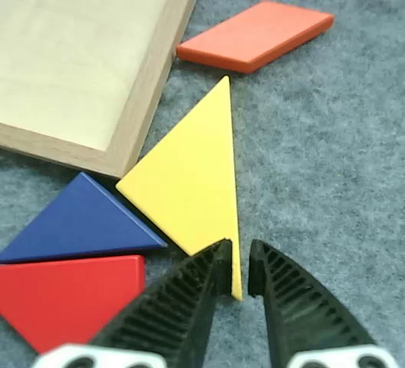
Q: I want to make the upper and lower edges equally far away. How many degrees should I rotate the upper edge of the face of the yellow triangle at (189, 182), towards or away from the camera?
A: Turn it 14° towards the camera
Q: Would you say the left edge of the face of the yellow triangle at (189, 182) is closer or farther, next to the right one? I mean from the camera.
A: Farther
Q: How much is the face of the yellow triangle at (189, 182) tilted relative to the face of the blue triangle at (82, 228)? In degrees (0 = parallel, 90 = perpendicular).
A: 1°
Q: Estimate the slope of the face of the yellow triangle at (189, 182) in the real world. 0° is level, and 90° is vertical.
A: 0°
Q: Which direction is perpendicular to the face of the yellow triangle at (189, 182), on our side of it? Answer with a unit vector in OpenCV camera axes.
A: (-0.11, -0.23, -0.97)
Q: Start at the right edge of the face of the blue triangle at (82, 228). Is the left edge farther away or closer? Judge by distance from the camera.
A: Farther away
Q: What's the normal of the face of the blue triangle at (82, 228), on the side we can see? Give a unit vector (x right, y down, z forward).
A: (-0.12, -0.21, -0.97)
